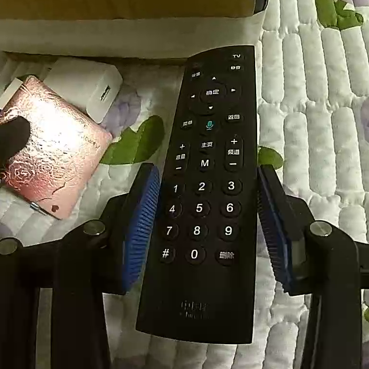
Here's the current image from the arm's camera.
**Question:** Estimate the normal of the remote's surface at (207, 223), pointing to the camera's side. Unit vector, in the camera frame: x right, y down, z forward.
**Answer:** x=-0.27, y=-0.46, z=-0.84

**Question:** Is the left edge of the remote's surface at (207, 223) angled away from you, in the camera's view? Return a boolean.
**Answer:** true

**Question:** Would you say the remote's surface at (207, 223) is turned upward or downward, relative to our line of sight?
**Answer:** up

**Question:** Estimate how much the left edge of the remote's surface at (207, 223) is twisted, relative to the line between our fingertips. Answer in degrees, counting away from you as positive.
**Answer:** 13

